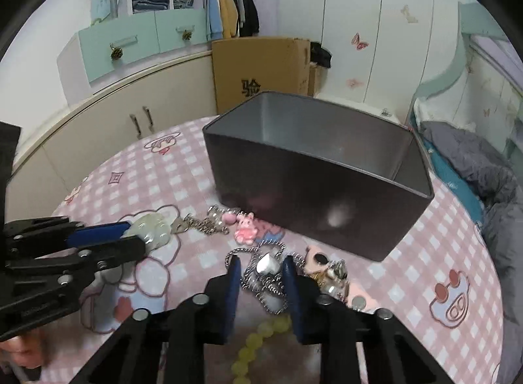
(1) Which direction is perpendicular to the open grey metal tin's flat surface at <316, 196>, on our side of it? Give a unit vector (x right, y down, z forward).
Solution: [-0.44, 0.64, -0.63]
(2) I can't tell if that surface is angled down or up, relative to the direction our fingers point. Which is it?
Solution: Down.
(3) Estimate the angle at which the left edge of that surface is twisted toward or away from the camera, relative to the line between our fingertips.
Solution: Away by 26°.
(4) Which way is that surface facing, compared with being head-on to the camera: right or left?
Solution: Left.
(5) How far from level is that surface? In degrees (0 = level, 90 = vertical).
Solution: 90°.
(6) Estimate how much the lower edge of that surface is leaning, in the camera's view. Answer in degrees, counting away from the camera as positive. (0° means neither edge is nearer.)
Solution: 42
